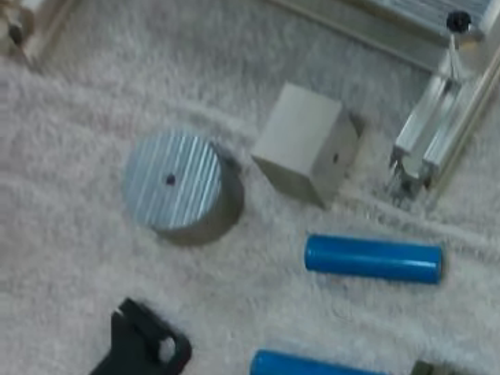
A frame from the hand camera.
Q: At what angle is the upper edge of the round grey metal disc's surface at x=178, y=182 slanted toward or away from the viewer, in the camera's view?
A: away from the viewer by 21 deg
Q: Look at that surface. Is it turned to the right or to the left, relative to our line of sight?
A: to the left
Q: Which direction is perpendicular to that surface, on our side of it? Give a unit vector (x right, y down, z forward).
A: [-0.29, -0.33, -0.90]
